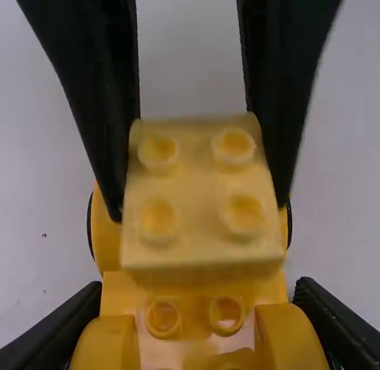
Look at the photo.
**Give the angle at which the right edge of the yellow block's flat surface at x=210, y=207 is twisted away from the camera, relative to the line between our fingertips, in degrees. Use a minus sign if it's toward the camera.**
-1

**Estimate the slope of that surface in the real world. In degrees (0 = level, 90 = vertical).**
10°

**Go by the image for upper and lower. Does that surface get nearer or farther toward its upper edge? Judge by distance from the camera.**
farther

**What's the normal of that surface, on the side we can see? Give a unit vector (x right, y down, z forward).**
[-0.05, -0.36, -0.93]

